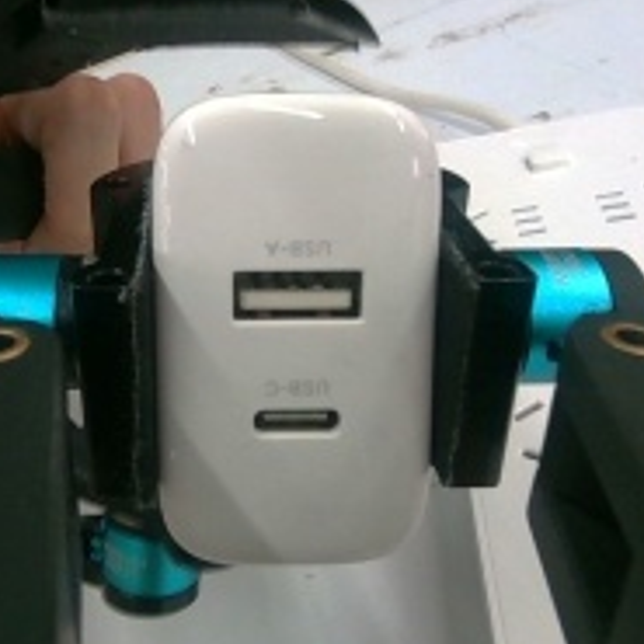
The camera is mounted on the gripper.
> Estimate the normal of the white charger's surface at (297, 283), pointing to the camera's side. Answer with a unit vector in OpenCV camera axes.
x=0.11, y=0.19, z=-0.98
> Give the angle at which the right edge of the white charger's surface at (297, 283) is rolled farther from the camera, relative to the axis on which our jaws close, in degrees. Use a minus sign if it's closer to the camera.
-2
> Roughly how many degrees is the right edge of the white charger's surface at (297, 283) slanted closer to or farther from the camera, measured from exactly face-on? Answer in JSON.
{"direction": "farther", "degrees": 4}
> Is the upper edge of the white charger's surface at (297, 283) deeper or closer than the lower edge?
closer
